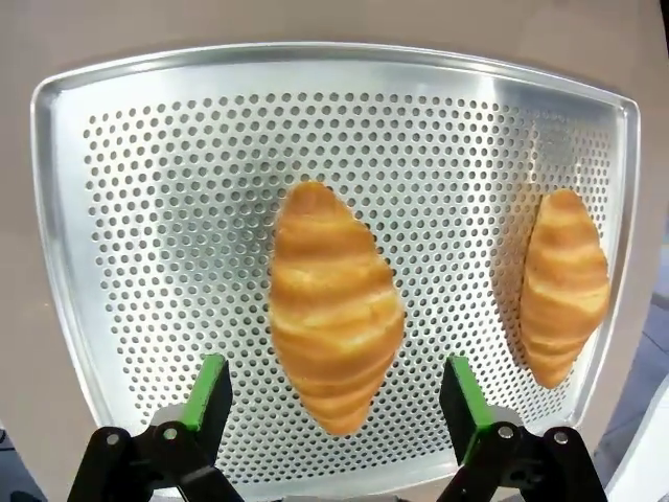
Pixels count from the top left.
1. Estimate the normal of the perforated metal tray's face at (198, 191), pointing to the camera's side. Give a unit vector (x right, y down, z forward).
(0.19, 0.26, -0.95)
